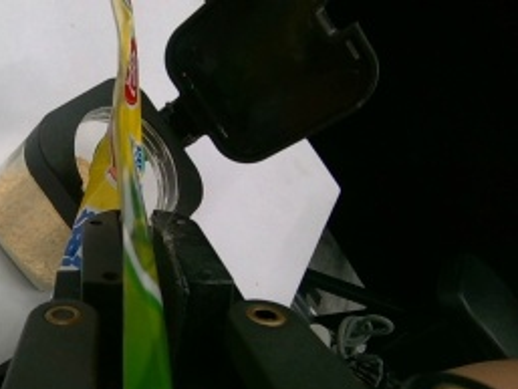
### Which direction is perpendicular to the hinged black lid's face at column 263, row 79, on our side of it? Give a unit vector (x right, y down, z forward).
[-0.23, 0.38, -0.90]

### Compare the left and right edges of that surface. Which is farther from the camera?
the left edge

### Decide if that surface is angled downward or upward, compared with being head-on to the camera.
downward

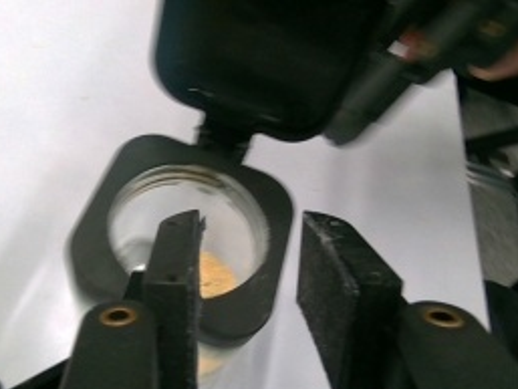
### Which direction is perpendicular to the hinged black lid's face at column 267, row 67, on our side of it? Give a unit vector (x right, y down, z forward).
[-0.20, 0.62, -0.76]

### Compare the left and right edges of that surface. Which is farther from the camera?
the left edge

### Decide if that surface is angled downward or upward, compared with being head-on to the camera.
downward

